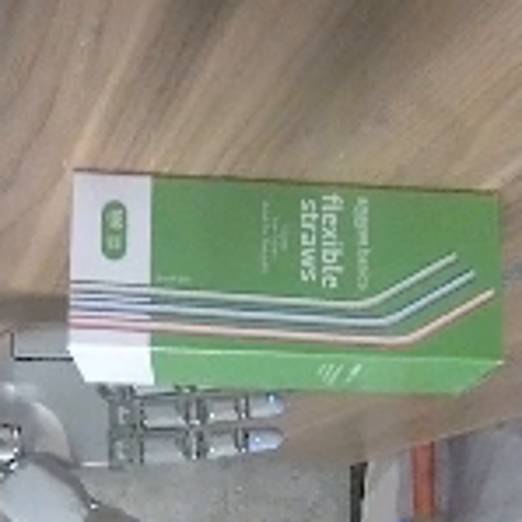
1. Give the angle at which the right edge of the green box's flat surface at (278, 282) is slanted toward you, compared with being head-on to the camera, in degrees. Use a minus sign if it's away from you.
-6
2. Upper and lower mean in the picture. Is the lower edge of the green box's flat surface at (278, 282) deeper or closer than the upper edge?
closer
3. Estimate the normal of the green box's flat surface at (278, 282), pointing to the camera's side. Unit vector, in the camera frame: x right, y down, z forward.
x=0.08, y=-0.32, z=-0.95
